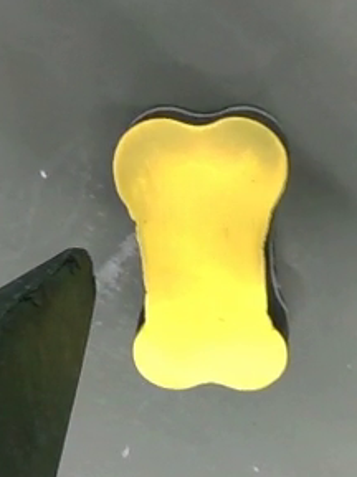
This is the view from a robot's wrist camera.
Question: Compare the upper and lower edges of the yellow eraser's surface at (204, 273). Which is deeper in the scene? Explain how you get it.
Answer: Normal (right, down, forward): x=-0.15, y=0.45, z=-0.88
Result: the lower edge

